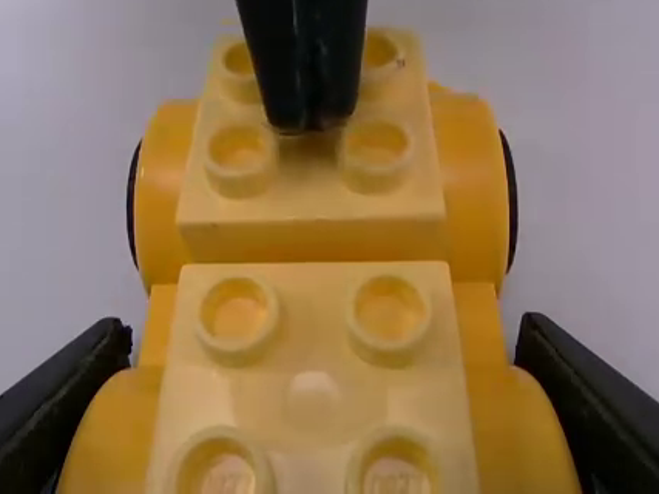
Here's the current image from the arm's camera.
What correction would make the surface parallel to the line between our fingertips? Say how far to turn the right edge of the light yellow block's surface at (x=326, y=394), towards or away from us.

Turn it away from us by 3°

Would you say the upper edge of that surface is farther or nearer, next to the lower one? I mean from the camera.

Farther

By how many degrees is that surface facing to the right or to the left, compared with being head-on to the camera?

Left by 3°

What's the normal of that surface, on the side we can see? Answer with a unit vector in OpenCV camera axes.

[-0.05, -0.47, -0.88]

